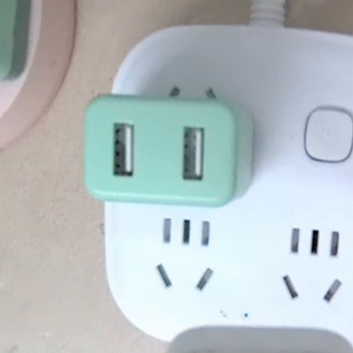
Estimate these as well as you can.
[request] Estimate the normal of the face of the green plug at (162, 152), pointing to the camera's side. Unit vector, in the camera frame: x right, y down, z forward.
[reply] (-0.18, 0.08, -0.98)
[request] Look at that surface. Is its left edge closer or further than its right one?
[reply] Further.
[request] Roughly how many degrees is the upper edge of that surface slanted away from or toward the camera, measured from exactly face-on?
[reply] 3 degrees toward the camera.
